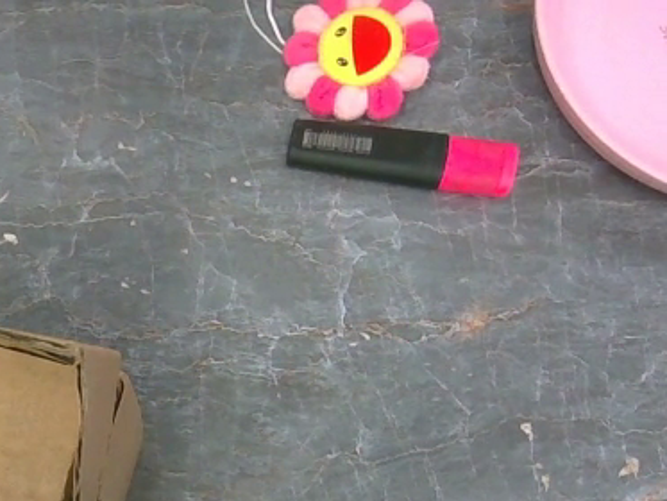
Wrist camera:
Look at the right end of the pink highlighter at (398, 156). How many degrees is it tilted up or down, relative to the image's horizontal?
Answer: down by 8°
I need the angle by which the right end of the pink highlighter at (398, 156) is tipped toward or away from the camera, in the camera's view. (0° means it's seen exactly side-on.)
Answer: away by 9°
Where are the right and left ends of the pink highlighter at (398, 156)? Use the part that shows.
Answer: (517, 173) and (289, 141)
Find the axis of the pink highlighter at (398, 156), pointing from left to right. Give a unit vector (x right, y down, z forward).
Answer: [0.97, 0.20, 0.11]
